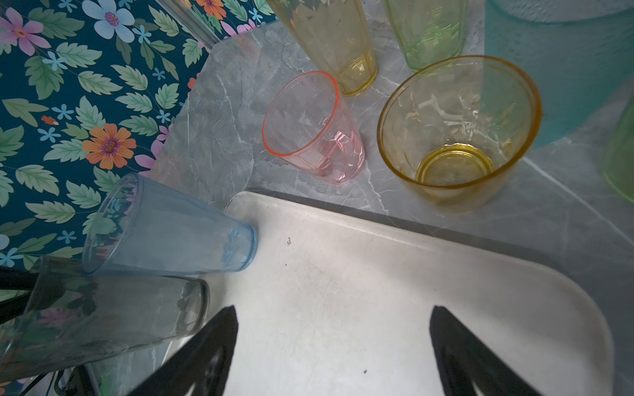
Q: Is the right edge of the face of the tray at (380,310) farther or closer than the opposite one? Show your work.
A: Normal (right, down, forward): x=-0.54, y=-0.33, z=-0.78
Result: closer
